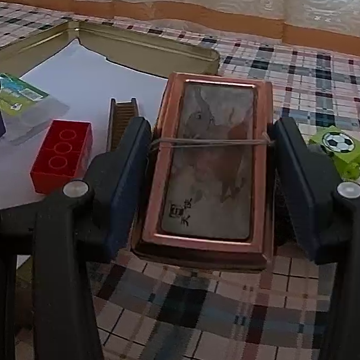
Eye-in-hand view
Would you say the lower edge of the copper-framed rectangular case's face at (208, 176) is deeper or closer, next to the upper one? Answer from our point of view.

closer

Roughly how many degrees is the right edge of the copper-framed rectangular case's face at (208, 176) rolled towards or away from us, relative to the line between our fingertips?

away from us by 1 degree

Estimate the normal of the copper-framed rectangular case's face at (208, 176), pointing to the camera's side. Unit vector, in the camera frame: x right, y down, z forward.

[-0.05, -0.41, -0.91]

